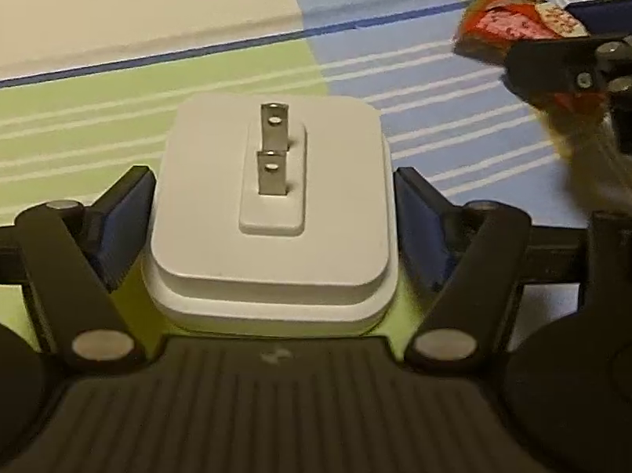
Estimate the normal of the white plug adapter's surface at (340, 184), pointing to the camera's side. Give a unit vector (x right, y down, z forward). [0.07, -0.41, -0.91]
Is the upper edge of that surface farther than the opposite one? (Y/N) Y
